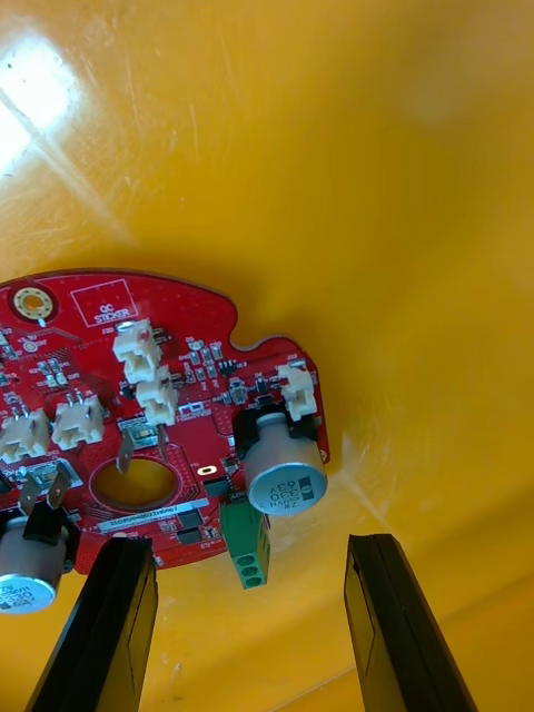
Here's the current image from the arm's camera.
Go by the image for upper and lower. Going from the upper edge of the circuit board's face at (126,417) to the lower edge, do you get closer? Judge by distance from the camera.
no
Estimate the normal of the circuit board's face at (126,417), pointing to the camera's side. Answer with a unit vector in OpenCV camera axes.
[0.12, 0.49, -0.86]
